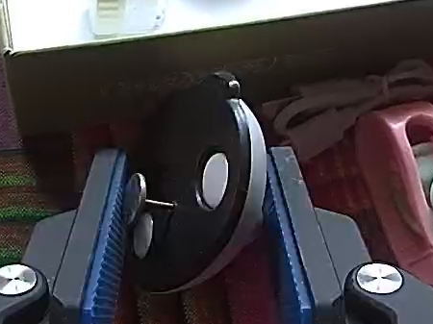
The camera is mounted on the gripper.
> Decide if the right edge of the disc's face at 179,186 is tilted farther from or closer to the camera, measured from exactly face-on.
Closer.
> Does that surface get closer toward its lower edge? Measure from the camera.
Yes.
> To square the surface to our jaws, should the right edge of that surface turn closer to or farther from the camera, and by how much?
Turn it 47° farther from the camera.
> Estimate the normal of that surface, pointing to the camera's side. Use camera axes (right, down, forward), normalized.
x=-0.70, y=-0.17, z=-0.70
